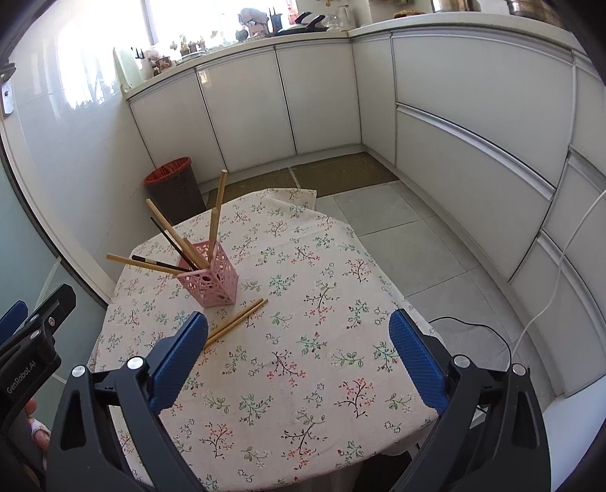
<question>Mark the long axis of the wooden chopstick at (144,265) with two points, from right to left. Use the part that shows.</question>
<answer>(182,273) and (106,256)</answer>
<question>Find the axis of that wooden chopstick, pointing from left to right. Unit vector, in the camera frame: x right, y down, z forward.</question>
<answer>[0.50, 0.24, 0.83]</answer>
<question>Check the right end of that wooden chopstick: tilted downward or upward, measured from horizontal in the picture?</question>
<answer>down</answer>
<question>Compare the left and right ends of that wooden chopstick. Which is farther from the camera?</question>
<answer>right</answer>
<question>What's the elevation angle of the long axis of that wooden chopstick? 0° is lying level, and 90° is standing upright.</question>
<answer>55 deg</answer>
